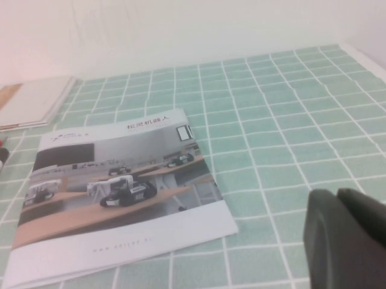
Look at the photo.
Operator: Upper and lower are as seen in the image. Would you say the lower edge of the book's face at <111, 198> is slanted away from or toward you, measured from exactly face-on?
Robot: toward
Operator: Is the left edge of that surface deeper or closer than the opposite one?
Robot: deeper
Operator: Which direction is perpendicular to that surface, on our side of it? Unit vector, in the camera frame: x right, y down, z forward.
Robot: x=-0.11, y=-0.85, z=-0.51
